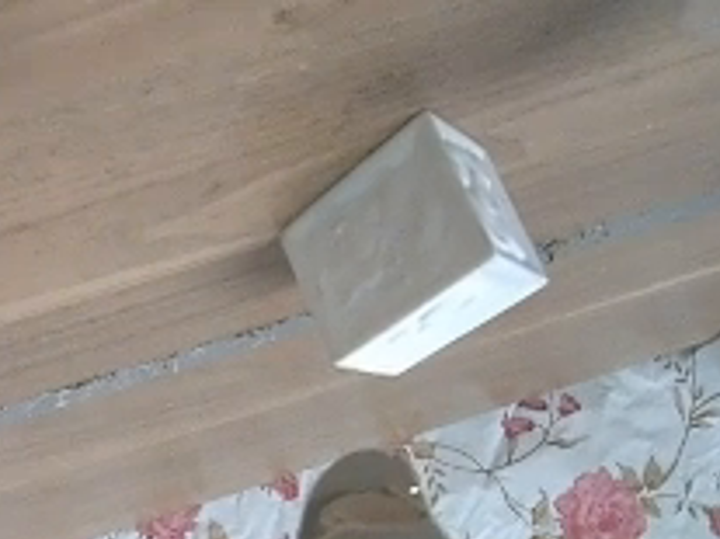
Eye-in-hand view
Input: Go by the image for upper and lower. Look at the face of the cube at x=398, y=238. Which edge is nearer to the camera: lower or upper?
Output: lower
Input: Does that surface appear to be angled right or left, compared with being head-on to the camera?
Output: left
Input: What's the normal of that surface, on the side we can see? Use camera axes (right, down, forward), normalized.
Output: (-0.41, -0.20, -0.89)
